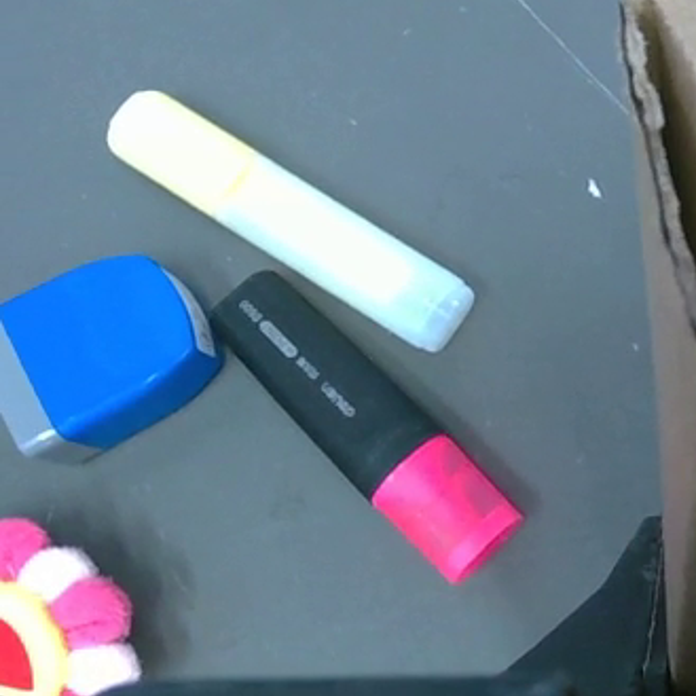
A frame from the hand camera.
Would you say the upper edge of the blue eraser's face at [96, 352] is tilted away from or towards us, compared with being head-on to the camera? Away.
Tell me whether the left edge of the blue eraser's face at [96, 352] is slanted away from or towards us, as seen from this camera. Away.
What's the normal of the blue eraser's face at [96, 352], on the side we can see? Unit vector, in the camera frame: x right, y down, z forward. x=-0.26, y=-0.28, z=-0.92
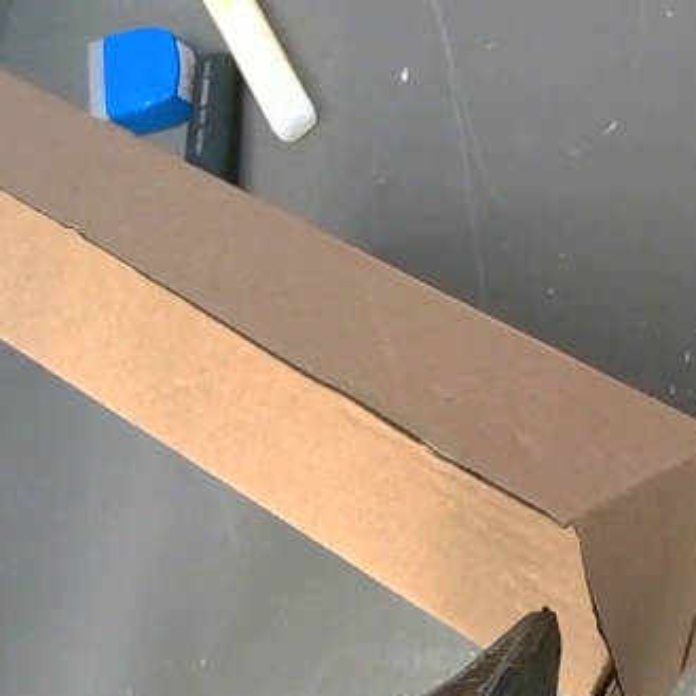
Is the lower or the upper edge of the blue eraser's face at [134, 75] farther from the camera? Upper.
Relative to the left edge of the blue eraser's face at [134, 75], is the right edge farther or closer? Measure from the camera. Closer.
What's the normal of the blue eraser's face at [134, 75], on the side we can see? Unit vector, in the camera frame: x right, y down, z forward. x=-0.53, y=-0.18, z=-0.83
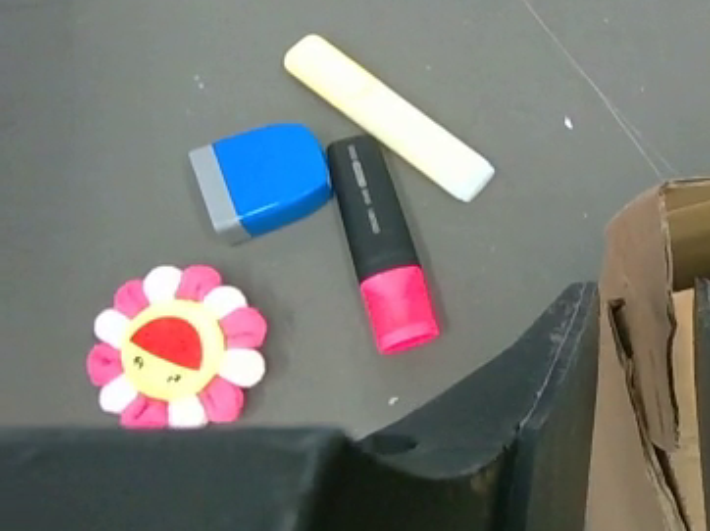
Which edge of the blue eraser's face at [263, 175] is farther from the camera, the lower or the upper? Upper.
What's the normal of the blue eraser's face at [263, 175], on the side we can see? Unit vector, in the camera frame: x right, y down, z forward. x=-0.10, y=-0.32, z=-0.94
